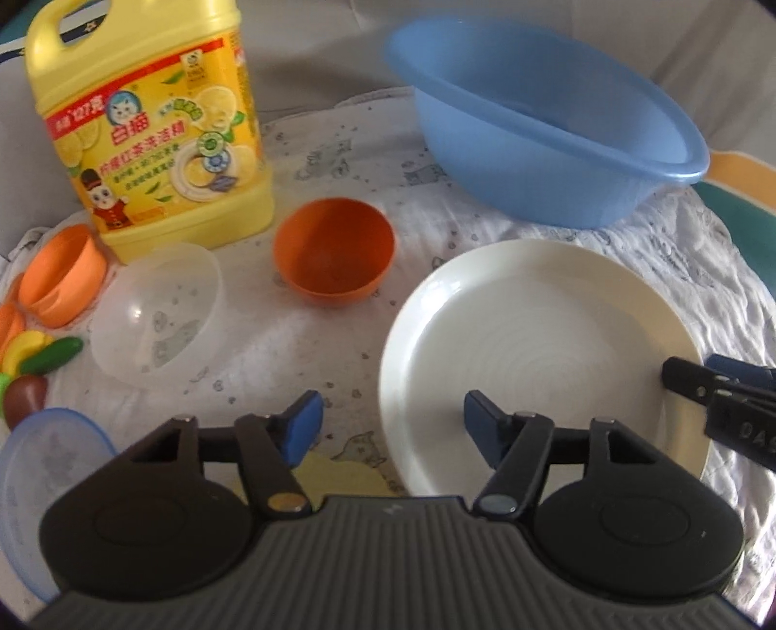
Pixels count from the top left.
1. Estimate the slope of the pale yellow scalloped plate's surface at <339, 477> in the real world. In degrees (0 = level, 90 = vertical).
3 deg.
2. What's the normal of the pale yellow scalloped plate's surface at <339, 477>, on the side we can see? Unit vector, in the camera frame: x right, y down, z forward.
(-0.06, -0.52, -0.85)
